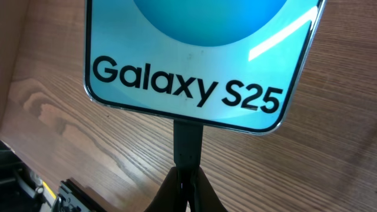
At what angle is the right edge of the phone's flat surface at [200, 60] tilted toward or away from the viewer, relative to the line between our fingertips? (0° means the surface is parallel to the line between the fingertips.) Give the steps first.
Normal (right, down, forward): [-0.09, 0.26, -0.96]
Line between the fingertips: [1.00, 0.01, 0.00]
Result: Toward the viewer by 5 deg.
